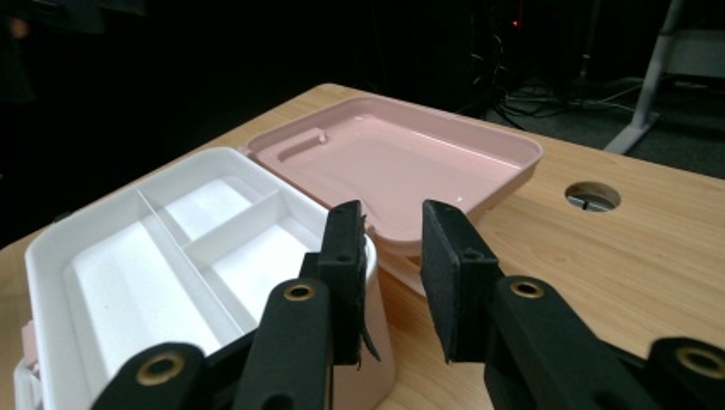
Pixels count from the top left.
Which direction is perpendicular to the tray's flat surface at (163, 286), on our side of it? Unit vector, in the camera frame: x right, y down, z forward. [-0.17, -0.75, -0.64]
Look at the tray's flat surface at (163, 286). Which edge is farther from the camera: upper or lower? upper
